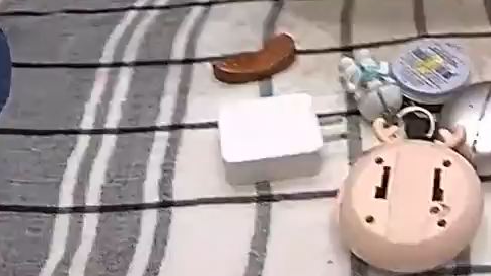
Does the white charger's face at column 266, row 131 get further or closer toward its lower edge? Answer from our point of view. Closer
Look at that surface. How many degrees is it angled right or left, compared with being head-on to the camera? Left by 4 degrees
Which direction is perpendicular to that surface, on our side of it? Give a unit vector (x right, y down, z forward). x=-0.07, y=-0.61, z=-0.79
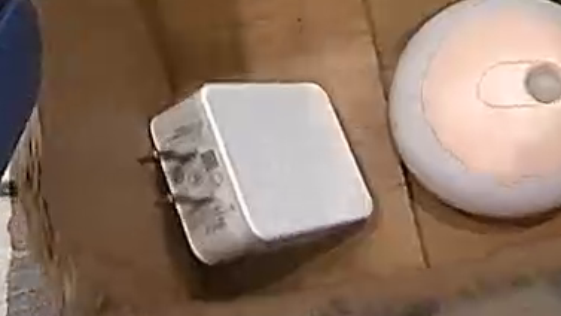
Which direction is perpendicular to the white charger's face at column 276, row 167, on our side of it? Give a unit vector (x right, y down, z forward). x=0.70, y=-0.37, z=-0.61
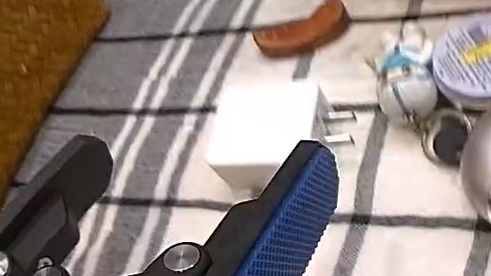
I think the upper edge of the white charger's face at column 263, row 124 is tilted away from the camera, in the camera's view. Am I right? Yes
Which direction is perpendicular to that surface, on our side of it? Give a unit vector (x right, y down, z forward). x=-0.46, y=-0.52, z=-0.72
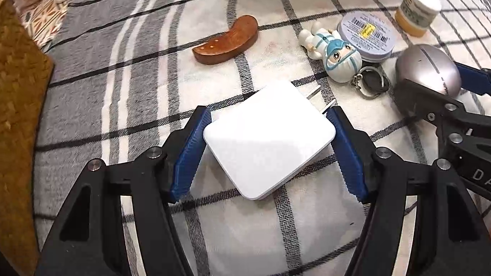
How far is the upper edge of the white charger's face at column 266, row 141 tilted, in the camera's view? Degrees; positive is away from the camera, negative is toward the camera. 15
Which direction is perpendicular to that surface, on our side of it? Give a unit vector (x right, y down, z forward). x=-0.16, y=-0.28, z=-0.95
